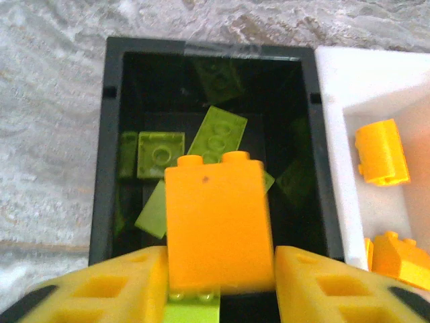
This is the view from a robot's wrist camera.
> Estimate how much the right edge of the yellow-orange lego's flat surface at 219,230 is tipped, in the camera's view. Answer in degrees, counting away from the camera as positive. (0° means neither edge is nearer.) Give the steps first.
Normal (right, down, forward): x=-0.03, y=-0.18, z=-0.98
Result: -1
